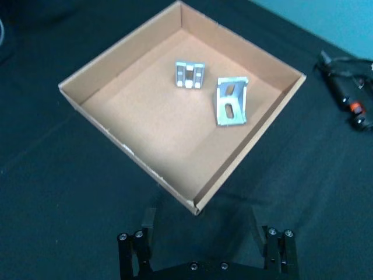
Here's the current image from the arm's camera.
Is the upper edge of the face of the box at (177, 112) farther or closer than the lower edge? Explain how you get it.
Normal (right, down, forward): (0.03, -0.42, -0.90)
Result: Farther.
